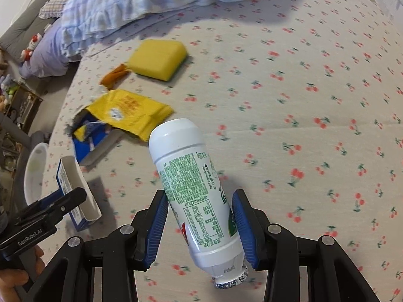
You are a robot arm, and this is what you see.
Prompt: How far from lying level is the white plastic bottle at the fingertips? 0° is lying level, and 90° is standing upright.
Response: 12°

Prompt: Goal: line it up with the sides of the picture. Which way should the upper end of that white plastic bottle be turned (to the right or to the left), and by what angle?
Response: turn it to the right by 21°

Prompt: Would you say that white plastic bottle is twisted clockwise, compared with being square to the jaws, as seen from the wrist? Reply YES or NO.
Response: NO

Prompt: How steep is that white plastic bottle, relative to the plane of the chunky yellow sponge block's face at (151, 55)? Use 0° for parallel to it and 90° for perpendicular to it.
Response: 9°

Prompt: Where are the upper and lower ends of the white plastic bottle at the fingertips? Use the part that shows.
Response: (168, 121) and (233, 286)

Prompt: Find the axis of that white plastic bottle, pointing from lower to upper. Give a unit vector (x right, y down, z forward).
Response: (-0.36, -0.91, 0.19)

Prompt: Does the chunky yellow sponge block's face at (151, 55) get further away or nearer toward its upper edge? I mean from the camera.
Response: further away

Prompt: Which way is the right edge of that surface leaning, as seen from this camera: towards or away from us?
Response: towards us

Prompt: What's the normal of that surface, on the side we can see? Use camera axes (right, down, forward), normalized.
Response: (-0.33, -0.24, -0.91)

